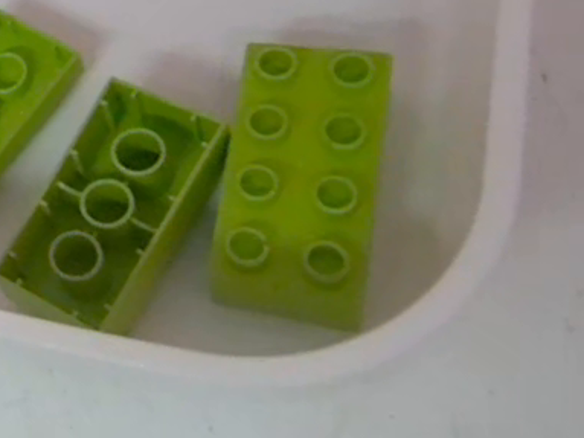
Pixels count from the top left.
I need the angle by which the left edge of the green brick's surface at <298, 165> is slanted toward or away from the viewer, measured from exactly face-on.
away by 1 degree

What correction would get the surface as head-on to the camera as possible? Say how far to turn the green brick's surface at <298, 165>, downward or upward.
turn it down by 22 degrees

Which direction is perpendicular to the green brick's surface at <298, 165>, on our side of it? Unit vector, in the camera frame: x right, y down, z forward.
x=-0.01, y=-0.34, z=-0.94

